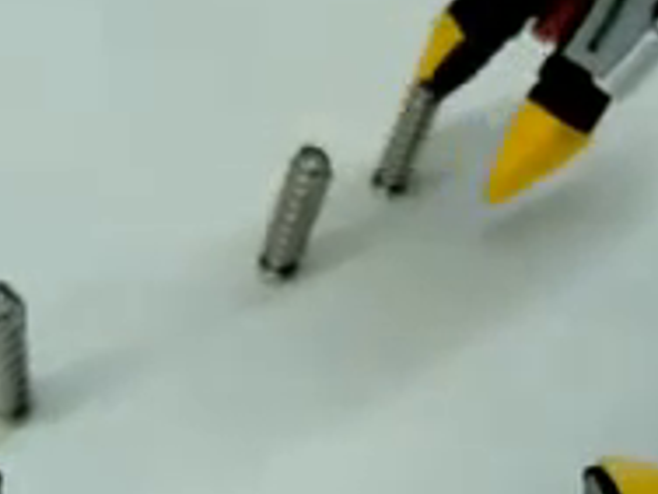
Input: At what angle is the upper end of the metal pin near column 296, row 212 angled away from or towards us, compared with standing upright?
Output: Away from us by 2°.
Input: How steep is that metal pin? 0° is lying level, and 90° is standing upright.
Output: 87°.
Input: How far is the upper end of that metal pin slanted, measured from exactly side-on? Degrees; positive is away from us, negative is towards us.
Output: -41
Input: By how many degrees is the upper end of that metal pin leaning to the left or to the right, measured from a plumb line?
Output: 0°.
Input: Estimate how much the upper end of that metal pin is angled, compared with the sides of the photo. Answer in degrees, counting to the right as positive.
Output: 19
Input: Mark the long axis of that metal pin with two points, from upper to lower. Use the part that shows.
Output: column 318, row 147 and column 273, row 276
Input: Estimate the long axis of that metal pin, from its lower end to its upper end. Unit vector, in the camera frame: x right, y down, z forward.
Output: [0.27, -0.69, -0.67]
